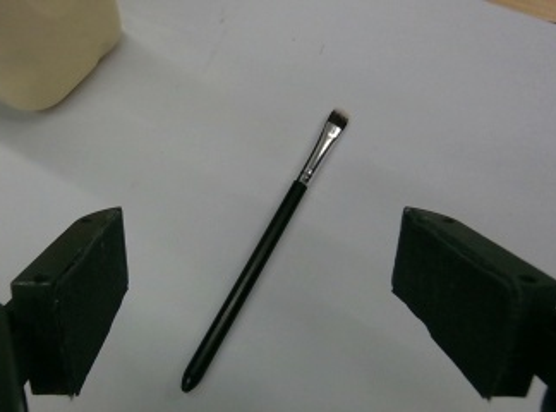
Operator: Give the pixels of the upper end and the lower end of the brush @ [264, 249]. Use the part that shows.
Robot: [341, 112] and [184, 391]
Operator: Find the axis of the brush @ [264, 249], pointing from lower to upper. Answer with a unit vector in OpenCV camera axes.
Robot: x=0.45, y=-0.79, z=0.43
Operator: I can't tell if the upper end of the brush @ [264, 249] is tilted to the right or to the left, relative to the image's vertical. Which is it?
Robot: right
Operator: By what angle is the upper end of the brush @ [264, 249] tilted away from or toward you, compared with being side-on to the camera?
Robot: away by 22°
